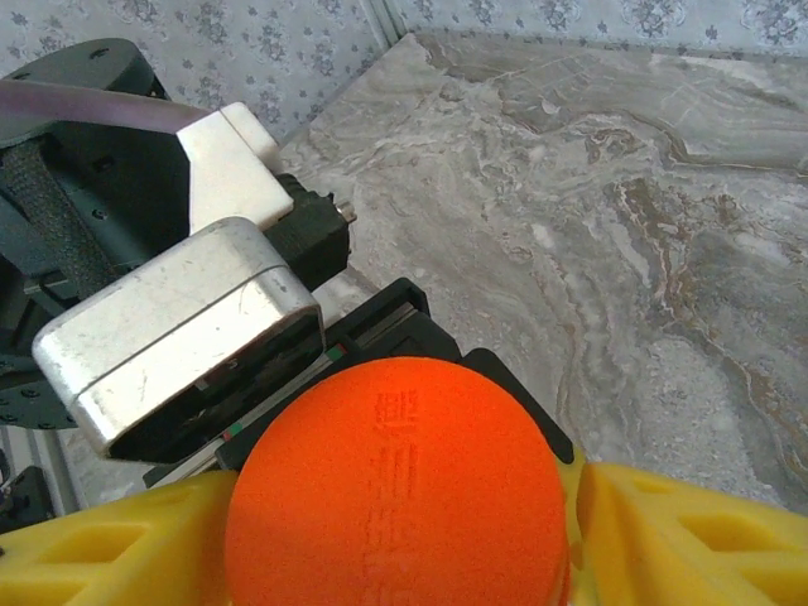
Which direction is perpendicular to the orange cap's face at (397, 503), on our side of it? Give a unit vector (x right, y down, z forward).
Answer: [-0.08, -0.59, -0.80]
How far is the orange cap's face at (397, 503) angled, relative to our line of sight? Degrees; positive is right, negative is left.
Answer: -5
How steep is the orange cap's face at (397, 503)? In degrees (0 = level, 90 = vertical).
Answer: 18 deg.
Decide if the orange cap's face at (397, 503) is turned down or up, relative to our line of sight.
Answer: Up.
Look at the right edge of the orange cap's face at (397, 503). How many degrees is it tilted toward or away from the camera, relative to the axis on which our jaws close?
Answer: Toward by 3 deg.
